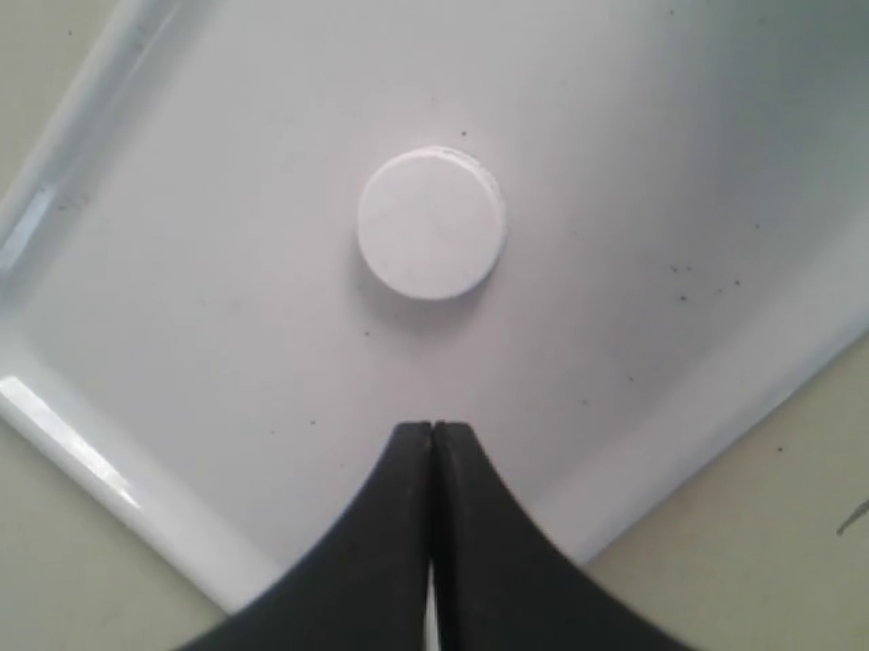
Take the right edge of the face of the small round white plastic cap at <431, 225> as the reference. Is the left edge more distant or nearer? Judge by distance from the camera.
More distant.
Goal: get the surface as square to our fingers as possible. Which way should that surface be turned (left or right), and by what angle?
Turn it 10 degrees right.
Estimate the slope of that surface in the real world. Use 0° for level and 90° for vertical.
1 degree.
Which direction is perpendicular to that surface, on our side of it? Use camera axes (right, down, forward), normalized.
x=-0.17, y=0.27, z=-0.95
